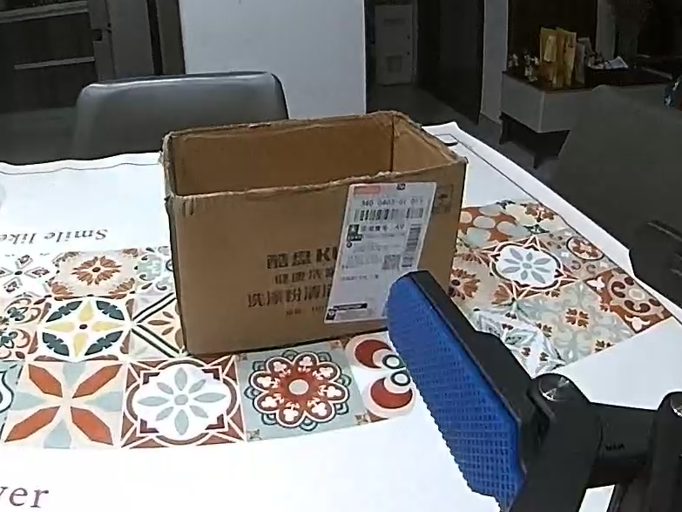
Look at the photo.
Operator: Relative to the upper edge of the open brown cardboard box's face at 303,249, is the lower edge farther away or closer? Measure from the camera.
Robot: Farther away
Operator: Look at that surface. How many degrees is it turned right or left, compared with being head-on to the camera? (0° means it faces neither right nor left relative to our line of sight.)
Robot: Right by 16°
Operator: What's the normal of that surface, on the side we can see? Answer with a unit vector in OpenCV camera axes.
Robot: (0.30, 0.53, -0.79)
